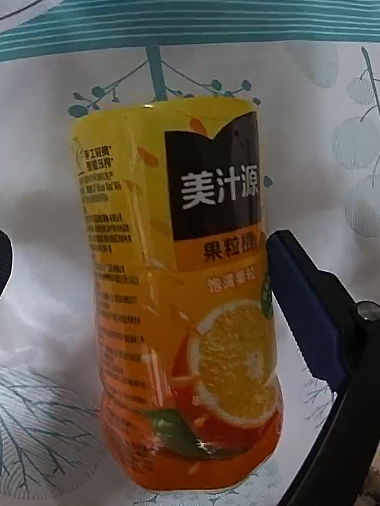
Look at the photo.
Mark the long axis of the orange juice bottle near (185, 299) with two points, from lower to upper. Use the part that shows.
(198, 491) and (164, 101)
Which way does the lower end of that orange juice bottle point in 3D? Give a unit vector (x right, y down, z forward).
x=0.10, y=0.98, z=0.16
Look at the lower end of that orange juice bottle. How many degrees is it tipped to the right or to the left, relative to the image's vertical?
Right by 5 degrees.
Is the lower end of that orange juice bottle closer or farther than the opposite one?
Farther.
